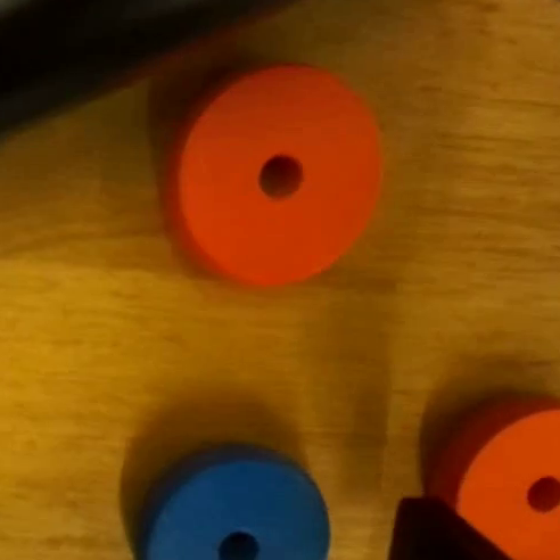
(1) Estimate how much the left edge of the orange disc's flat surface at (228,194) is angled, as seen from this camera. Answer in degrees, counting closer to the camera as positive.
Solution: 19
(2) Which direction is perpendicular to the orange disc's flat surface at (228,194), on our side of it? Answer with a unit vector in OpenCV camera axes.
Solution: (0.38, 0.11, -0.92)
